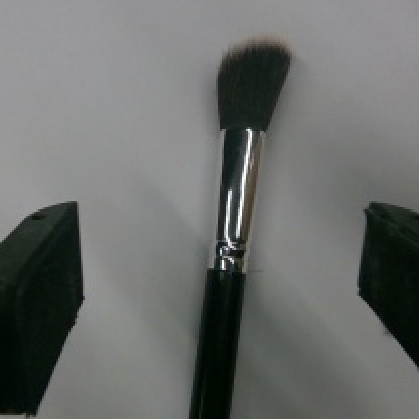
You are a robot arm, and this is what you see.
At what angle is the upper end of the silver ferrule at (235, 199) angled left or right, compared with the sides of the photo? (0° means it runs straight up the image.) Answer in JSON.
{"direction": "right", "degrees": 6}

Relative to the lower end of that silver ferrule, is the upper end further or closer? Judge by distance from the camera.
Further

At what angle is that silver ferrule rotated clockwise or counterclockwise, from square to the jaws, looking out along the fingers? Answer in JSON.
{"direction": "clockwise", "degrees": 7}

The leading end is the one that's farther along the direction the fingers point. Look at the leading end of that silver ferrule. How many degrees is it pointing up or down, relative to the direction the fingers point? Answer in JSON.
{"direction": "up", "degrees": 64}

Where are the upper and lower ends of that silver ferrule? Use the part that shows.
(242, 128) and (228, 270)

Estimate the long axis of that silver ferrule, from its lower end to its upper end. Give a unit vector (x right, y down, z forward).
(0.11, -0.98, 0.14)

